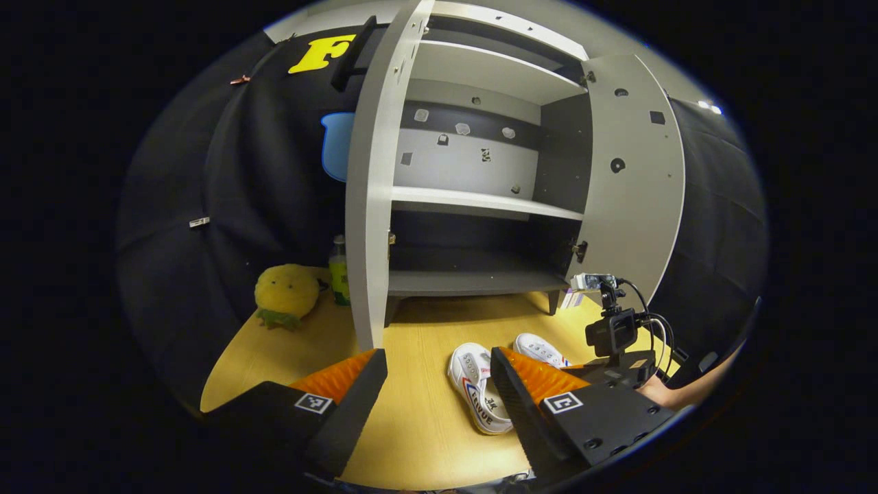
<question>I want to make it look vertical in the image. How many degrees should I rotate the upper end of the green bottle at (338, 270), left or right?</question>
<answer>Turn it right by 3 degrees</answer>
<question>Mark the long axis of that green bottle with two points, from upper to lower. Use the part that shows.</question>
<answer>(338, 234) and (341, 306)</answer>
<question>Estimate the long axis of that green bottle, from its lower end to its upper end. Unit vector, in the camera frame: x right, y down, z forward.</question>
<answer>(0.01, -1.00, -0.04)</answer>
